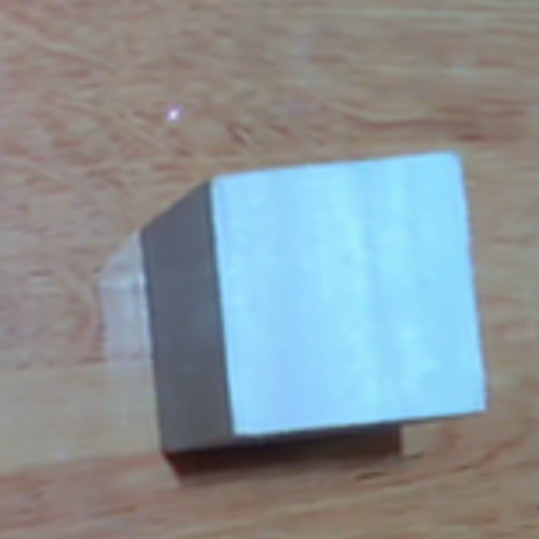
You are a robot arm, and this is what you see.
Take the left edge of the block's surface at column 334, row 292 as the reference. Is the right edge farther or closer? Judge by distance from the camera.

Farther.

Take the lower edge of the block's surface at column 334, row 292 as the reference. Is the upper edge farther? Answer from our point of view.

Yep.

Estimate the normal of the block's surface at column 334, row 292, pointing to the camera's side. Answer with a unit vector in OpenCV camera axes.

(0.32, -0.17, -0.93)

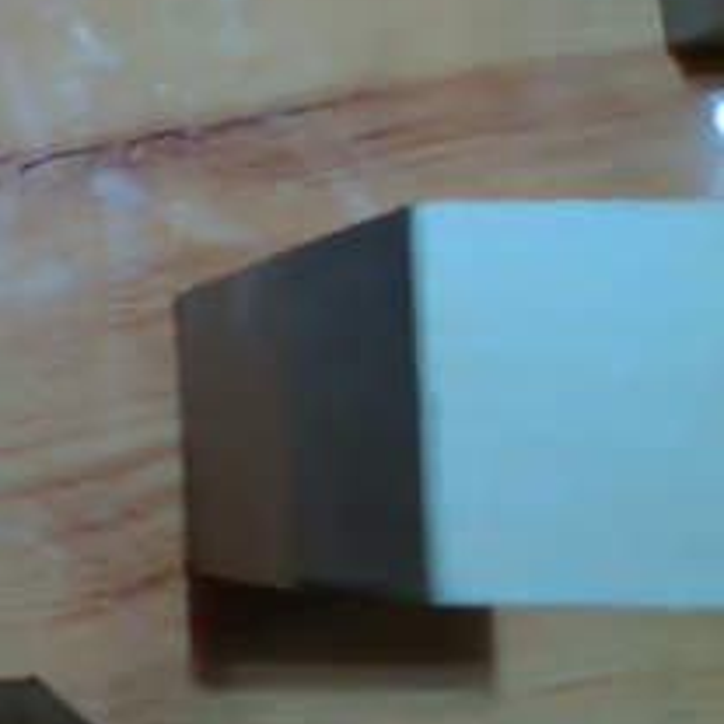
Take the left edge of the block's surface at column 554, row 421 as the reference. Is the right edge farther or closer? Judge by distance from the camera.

Farther.

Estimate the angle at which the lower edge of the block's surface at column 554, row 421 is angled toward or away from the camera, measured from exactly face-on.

3 degrees toward the camera.

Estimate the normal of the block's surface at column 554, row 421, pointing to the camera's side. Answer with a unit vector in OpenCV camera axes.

(0.36, -0.08, -0.93)

